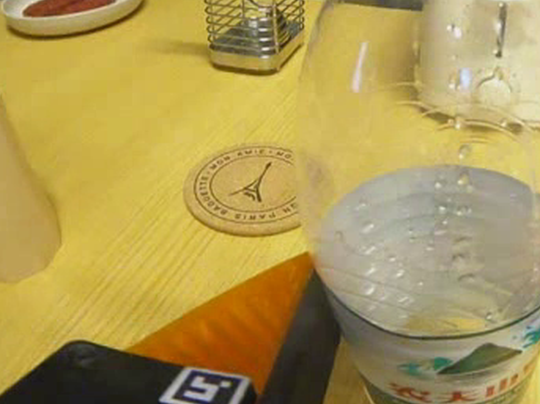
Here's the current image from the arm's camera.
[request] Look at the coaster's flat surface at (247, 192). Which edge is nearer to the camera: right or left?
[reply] right
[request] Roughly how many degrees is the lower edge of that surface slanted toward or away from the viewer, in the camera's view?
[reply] toward by 49°
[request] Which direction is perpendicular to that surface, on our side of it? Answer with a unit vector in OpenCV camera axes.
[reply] (-0.12, -0.74, -0.66)
